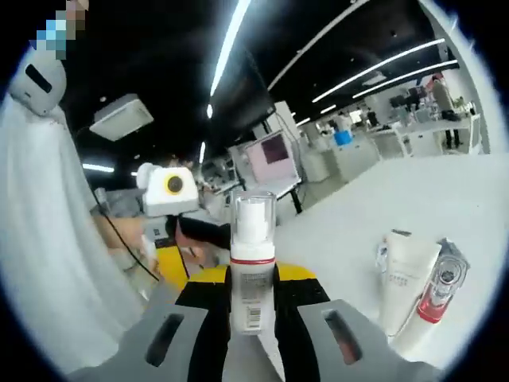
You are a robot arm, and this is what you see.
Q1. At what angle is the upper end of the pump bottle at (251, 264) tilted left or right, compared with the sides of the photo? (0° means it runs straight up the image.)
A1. right by 2°

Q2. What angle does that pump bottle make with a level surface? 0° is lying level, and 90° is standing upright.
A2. 66°

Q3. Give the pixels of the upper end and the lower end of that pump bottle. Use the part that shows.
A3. (254, 191) and (249, 335)

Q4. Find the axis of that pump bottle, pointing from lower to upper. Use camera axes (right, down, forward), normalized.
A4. (0.03, -1.00, -0.05)

